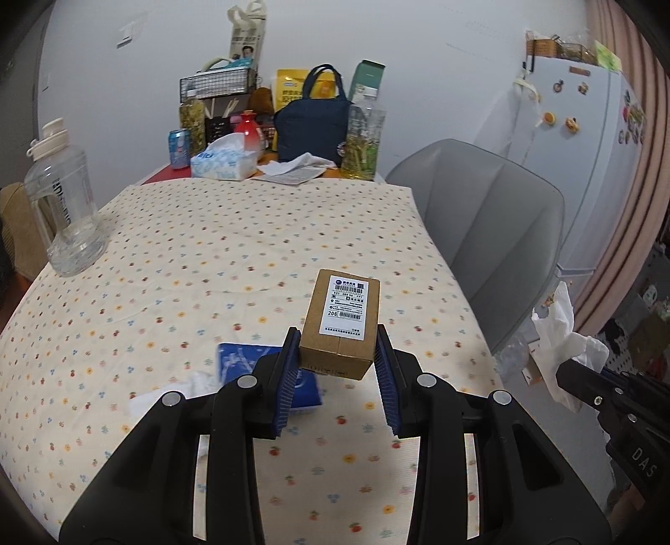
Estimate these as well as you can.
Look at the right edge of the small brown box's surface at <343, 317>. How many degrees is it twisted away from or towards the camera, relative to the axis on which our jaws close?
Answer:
away from the camera by 6°
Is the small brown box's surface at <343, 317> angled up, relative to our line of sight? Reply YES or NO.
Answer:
YES
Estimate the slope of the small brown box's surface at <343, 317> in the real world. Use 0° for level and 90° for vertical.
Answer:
11°
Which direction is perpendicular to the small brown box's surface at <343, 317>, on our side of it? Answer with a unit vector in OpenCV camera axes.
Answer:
[0.12, -0.63, -0.77]
